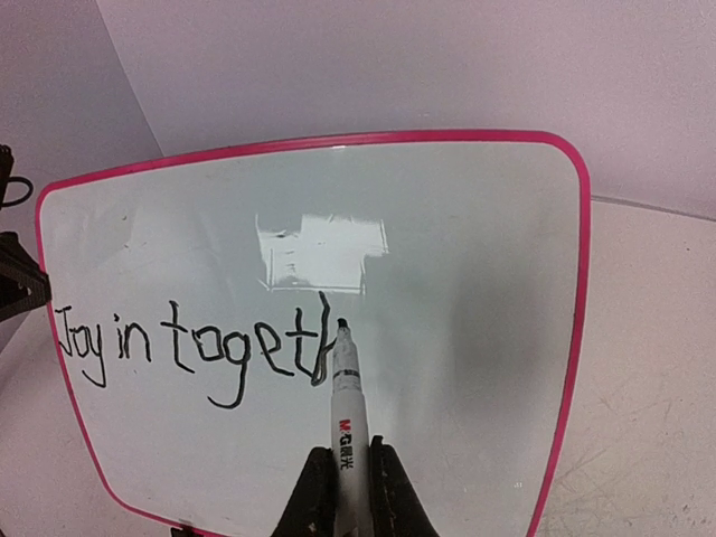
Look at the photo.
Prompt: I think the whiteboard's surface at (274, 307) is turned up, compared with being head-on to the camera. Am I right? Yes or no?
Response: no

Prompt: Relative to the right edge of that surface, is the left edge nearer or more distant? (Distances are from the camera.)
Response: more distant

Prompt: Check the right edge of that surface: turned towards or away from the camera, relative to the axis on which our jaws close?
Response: towards

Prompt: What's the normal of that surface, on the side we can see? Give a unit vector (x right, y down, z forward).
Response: [-0.15, 0.18, -0.97]

